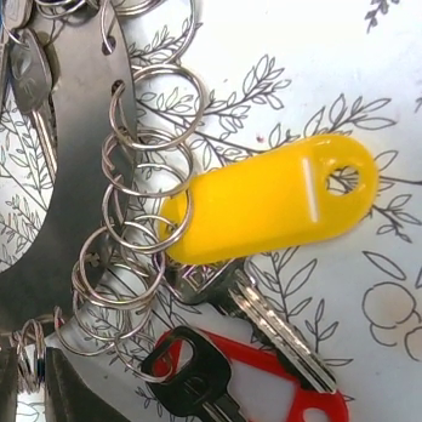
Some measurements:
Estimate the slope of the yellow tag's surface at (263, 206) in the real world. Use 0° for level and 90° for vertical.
7 degrees

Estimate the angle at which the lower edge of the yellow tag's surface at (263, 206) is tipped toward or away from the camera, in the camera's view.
Toward by 4 degrees

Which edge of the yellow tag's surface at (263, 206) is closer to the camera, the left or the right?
Right

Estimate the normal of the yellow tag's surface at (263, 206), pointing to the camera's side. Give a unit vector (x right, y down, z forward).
(-0.34, -0.07, -0.94)

